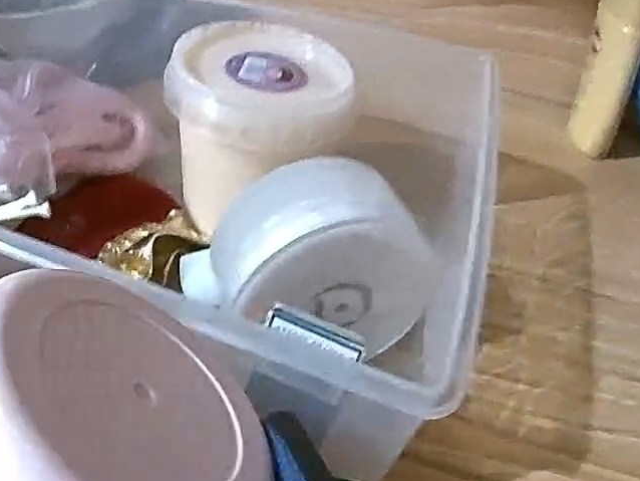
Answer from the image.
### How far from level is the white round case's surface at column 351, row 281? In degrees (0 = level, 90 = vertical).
83°

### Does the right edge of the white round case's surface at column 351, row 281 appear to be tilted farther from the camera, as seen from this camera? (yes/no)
yes

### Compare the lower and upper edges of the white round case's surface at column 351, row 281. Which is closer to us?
upper

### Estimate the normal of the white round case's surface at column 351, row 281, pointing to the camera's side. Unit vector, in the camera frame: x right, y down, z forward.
[0.29, 0.58, -0.76]

